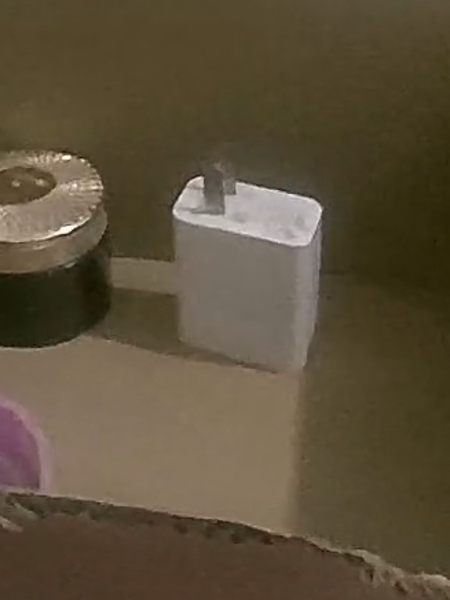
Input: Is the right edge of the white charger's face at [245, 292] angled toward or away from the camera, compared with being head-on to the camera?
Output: toward
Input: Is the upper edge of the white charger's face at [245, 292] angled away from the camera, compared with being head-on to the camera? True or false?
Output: false
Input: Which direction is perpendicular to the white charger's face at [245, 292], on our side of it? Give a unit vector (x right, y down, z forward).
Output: x=-0.27, y=0.57, z=-0.77
